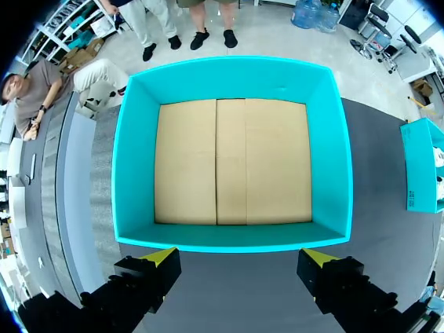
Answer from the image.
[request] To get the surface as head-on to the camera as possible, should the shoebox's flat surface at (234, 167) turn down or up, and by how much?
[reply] Turn it down by 7°.
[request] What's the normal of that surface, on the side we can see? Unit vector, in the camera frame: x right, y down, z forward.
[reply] x=-0.09, y=-0.13, z=-0.99
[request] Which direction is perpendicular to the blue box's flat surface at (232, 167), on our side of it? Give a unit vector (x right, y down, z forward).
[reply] x=-0.09, y=-0.13, z=-0.99
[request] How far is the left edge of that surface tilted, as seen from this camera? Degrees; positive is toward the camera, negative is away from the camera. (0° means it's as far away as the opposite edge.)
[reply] -2
